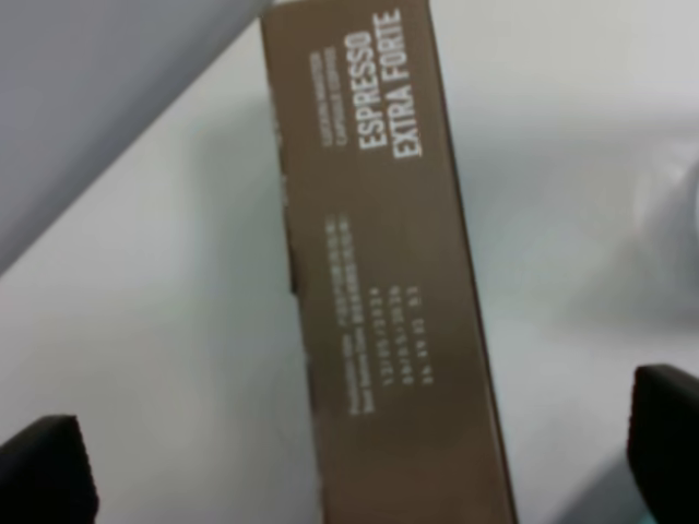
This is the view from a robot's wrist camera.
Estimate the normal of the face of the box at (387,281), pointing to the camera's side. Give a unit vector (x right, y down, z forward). x=-0.20, y=-0.12, z=-0.97
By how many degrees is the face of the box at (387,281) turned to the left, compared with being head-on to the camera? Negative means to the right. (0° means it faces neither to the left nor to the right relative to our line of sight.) 8
